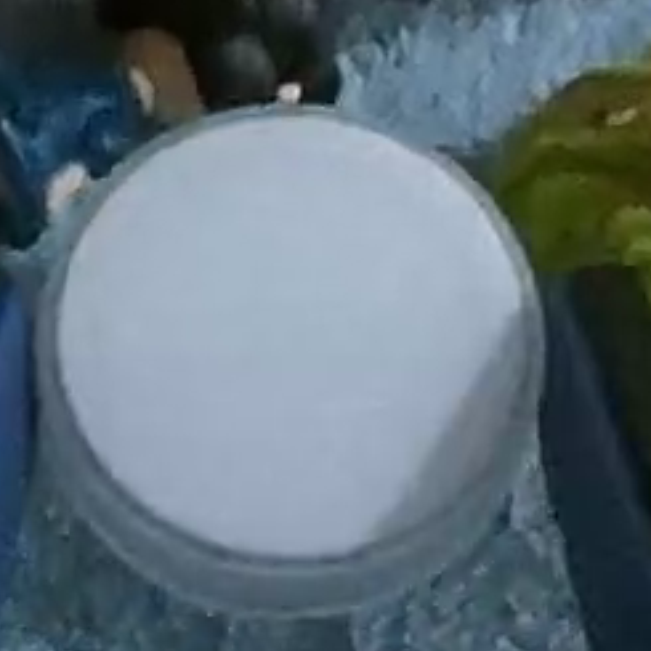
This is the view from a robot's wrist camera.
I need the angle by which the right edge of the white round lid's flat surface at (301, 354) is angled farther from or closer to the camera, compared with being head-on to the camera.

farther by 6°

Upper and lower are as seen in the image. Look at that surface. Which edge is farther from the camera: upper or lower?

upper

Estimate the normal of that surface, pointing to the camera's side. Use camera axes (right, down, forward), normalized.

x=0.11, y=-0.31, z=-0.95

